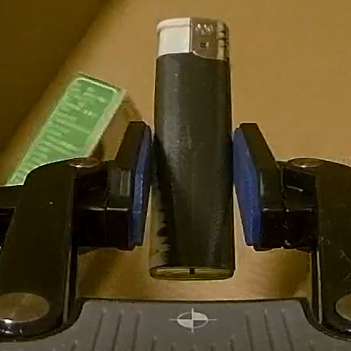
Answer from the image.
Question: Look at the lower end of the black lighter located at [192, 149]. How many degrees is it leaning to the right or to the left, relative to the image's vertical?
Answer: Right by 1°

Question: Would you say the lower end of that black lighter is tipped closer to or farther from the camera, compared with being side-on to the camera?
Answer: Closer

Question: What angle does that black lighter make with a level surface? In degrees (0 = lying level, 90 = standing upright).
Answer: 1°

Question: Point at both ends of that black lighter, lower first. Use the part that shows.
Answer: [196, 280] and [189, 17]

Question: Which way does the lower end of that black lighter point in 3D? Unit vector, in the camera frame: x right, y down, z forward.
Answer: (0.01, 0.94, -0.35)

